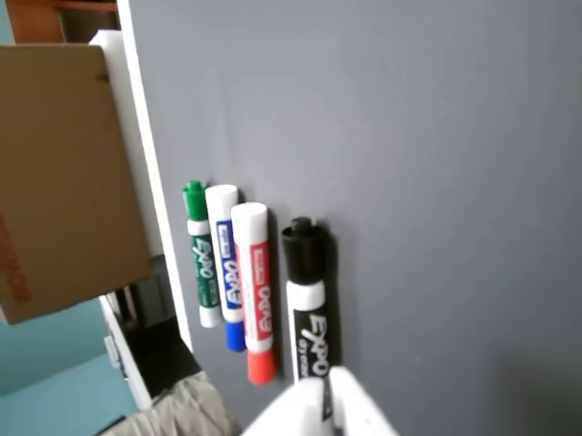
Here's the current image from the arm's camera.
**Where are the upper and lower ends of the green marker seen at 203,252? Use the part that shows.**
193,180 and 212,327

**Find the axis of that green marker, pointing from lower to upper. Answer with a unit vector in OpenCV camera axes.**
(-0.04, -0.94, -0.33)

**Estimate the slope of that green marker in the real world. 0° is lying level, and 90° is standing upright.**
1°

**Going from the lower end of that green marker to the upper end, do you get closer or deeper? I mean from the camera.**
Closer

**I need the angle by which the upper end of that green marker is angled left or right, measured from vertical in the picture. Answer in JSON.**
{"direction": "left", "degrees": 8}

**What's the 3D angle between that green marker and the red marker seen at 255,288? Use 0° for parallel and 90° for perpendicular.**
2°

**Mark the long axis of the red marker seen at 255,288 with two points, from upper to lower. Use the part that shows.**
246,202 and 264,384

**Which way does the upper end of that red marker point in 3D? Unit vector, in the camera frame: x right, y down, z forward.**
(-0.04, -0.93, -0.37)

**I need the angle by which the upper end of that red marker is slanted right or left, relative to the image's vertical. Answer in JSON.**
{"direction": "left", "degrees": 5}

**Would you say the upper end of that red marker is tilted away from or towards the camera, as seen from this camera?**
Towards

